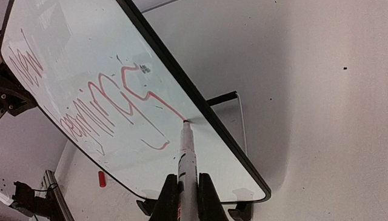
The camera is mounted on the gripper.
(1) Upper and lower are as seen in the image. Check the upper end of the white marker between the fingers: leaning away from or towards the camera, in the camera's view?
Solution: Away from the camera.
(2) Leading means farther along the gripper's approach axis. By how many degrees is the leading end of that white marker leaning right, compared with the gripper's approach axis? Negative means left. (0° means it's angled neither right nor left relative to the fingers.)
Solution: -1
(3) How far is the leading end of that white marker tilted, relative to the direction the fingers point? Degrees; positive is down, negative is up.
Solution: 12
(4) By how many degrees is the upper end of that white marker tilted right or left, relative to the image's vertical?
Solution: Left by 1 deg.
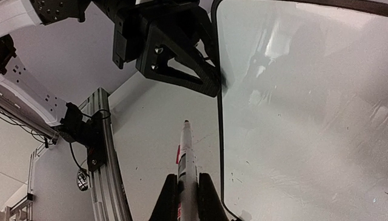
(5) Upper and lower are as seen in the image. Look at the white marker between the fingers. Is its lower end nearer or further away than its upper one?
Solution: Nearer.
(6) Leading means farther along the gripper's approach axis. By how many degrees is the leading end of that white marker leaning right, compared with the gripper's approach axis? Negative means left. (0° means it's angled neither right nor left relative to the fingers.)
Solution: -1
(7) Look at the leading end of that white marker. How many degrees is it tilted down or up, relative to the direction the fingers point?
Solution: Down by 6 deg.
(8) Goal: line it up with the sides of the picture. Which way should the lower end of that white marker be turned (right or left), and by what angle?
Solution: Turn it left by 1 deg.
